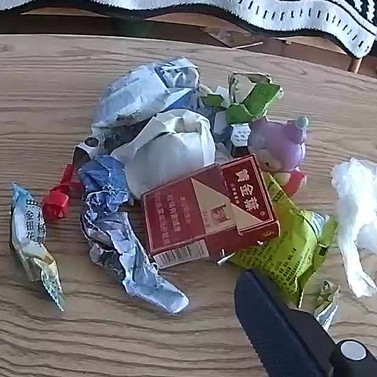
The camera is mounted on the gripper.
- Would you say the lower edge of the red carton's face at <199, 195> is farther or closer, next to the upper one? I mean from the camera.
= closer
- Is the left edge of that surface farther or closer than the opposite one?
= farther
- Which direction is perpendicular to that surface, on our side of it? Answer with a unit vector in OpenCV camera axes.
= x=-0.32, y=-0.49, z=-0.81
